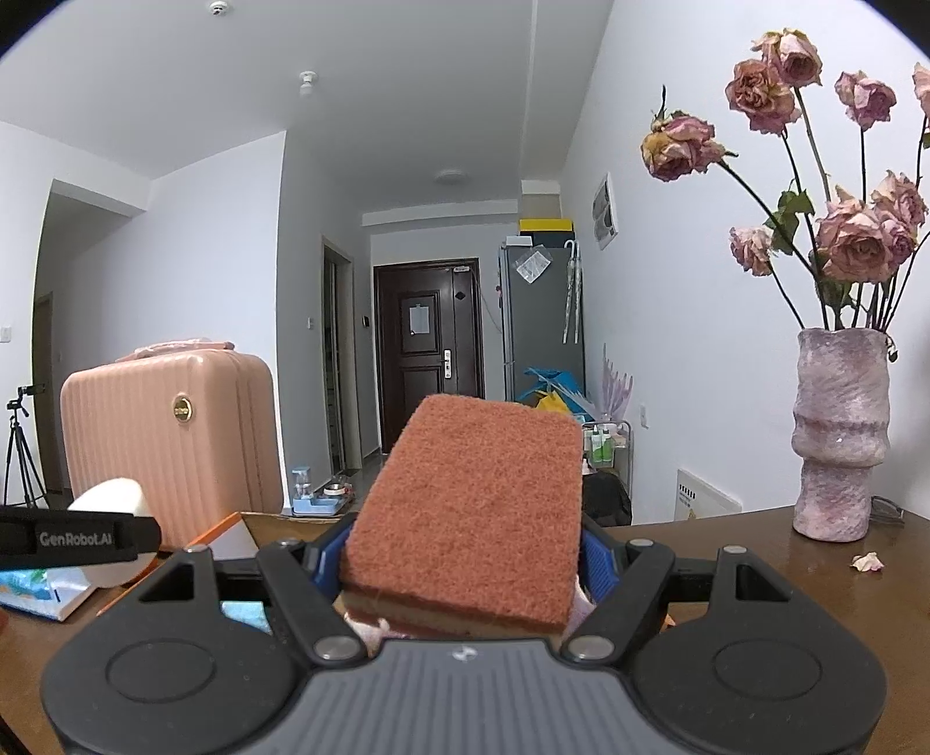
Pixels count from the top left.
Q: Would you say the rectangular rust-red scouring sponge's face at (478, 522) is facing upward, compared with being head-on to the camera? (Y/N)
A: Y
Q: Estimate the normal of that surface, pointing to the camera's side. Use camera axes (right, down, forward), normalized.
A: x=0.01, y=-0.85, z=-0.53
